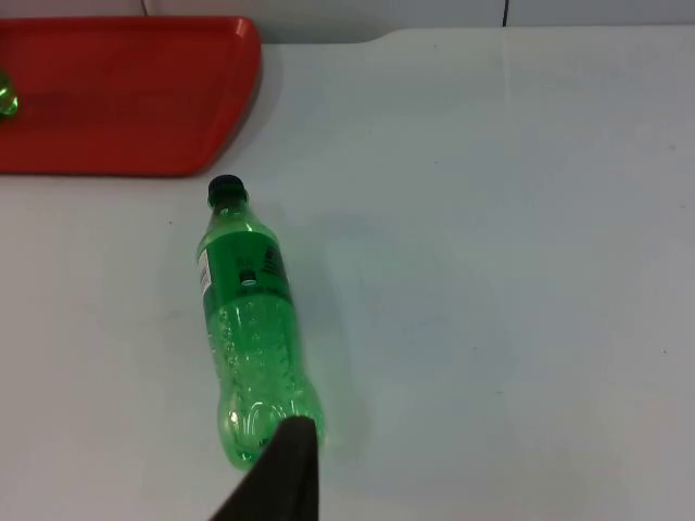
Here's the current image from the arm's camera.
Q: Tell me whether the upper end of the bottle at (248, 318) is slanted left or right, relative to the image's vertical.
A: Left
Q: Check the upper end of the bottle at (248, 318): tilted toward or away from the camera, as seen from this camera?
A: Away
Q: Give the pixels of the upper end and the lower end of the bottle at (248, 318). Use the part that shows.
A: (224, 175) and (272, 463)
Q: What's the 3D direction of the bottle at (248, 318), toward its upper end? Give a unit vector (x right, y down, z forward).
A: [-0.23, -0.67, 0.71]
